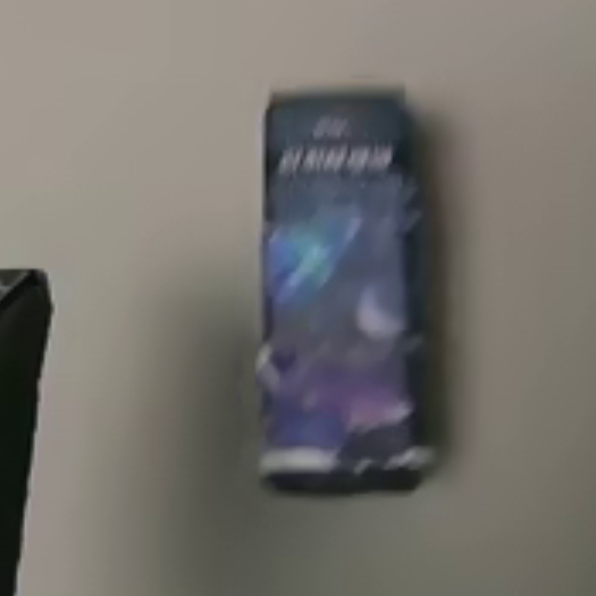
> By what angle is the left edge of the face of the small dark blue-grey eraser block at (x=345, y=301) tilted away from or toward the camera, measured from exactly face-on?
away by 4°
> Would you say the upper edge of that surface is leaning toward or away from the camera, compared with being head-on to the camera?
away
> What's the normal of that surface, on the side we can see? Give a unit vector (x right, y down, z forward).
x=-0.10, y=-0.16, z=-0.98
